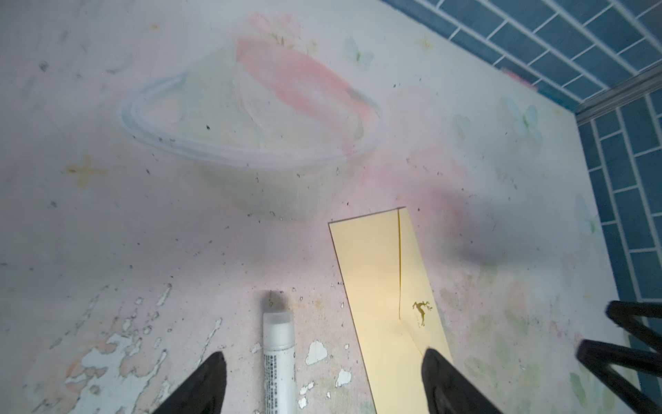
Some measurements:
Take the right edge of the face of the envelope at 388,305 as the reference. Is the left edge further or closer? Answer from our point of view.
closer
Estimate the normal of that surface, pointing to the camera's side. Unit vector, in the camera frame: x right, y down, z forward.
[0.40, -0.29, -0.87]
